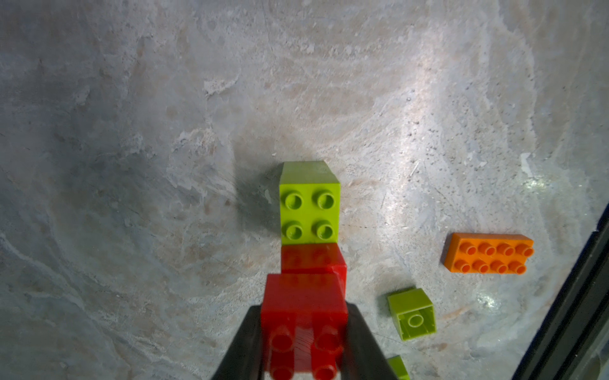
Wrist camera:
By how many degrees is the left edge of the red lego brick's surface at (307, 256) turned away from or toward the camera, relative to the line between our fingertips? 0 degrees
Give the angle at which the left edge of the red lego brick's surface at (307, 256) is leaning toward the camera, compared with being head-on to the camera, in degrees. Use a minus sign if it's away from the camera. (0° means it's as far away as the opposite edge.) 1
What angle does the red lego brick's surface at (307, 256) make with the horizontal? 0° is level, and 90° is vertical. 89 degrees
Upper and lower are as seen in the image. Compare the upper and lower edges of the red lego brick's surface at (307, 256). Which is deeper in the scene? the upper edge
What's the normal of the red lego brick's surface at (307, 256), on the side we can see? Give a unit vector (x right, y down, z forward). (0.00, -0.94, -0.34)
